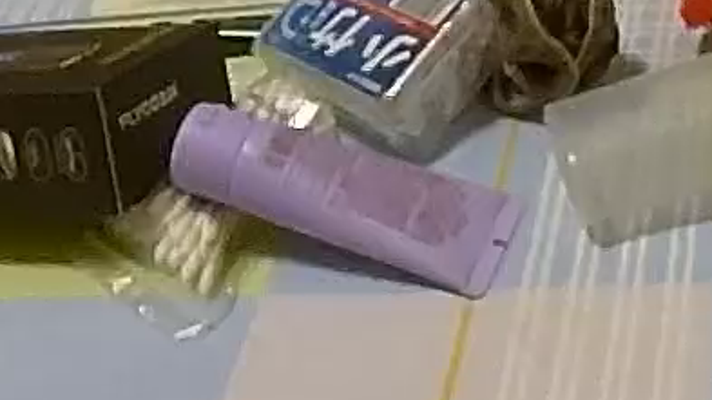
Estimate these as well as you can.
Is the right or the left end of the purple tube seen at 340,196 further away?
left

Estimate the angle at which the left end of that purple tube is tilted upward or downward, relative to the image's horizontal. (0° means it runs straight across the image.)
up by 20 degrees

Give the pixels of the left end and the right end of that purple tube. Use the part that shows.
177,135 and 505,257

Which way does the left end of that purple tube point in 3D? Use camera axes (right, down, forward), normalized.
x=-0.93, y=-0.34, z=0.16

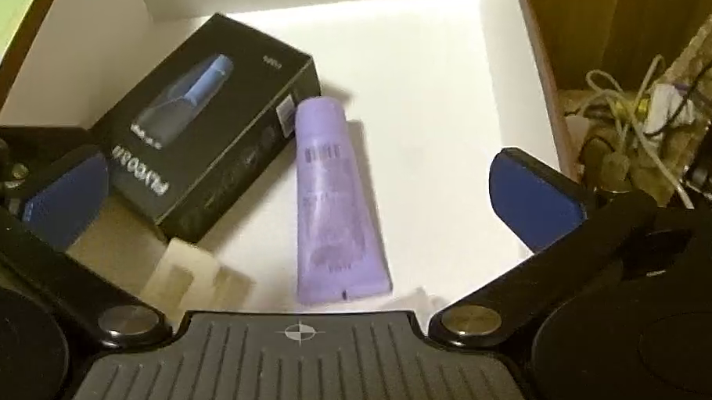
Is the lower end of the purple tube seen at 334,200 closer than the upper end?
yes

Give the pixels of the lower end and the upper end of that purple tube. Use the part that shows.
342,304 and 326,95

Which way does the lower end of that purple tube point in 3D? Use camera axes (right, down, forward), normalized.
x=0.09, y=0.95, z=-0.29

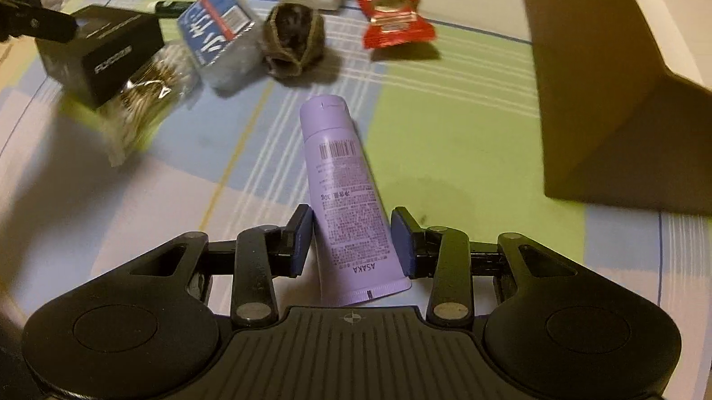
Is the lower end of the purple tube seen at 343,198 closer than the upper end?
yes

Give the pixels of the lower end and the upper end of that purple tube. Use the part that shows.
366,301 and 321,95

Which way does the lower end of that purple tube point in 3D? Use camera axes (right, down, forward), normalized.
x=0.21, y=0.92, z=-0.32

